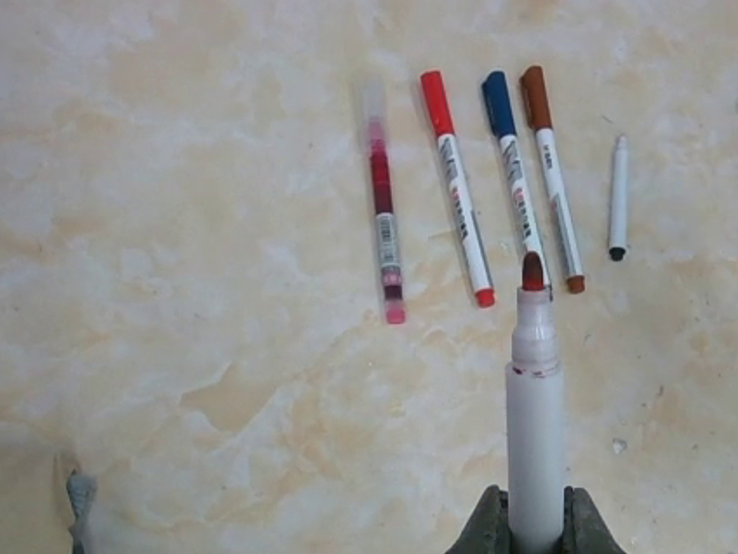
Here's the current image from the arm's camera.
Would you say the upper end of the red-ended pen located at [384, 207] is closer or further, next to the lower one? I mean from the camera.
Further.
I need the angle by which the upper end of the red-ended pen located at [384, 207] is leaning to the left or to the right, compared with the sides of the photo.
6° left.
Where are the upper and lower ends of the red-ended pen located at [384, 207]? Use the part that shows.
[371, 79] and [395, 323]
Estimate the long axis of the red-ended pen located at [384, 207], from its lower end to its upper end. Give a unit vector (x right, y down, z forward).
(-0.06, -0.90, 0.43)
